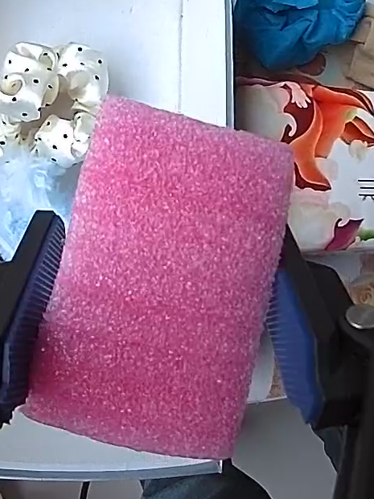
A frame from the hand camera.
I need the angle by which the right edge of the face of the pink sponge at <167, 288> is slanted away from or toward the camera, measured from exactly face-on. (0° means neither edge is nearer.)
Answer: away by 9 deg
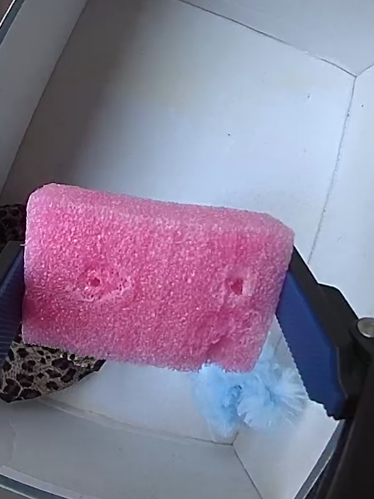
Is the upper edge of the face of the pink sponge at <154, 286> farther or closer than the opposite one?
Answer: closer
